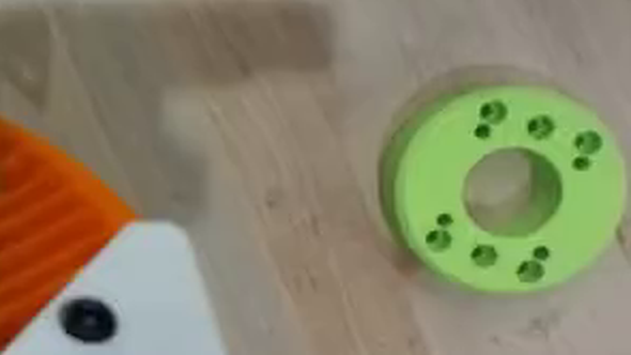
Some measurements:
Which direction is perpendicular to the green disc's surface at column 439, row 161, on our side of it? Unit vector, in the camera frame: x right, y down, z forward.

(0.28, 0.19, -0.94)

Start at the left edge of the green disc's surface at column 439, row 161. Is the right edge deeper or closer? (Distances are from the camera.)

Deeper

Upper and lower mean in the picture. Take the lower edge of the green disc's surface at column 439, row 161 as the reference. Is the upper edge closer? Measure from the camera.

Yes

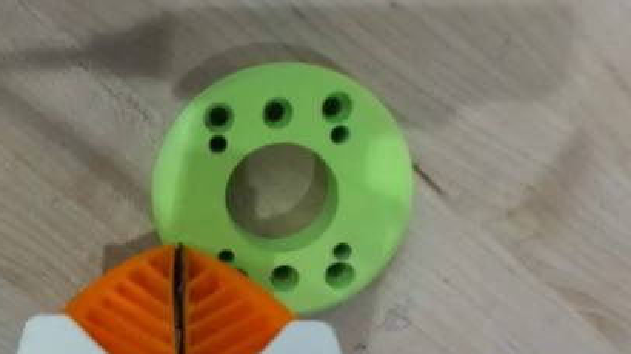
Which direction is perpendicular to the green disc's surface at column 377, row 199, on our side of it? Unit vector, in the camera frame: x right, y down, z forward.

(0.17, 0.17, -0.97)

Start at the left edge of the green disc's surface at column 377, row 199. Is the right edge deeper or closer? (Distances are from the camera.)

Deeper

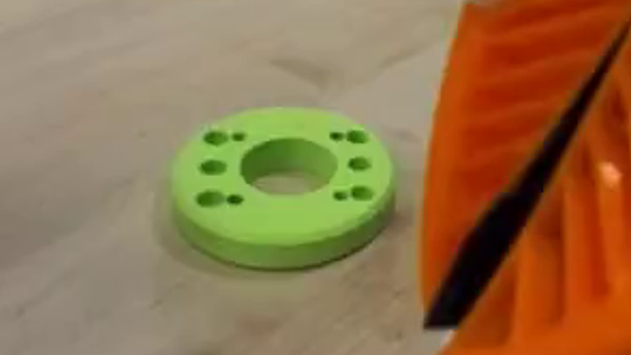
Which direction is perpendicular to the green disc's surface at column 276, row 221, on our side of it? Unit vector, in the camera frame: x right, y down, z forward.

(0.01, -0.74, -0.68)

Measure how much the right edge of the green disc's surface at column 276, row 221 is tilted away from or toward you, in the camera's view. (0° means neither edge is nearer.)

2 deg toward

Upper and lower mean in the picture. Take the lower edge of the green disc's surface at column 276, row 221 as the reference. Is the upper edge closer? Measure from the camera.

No

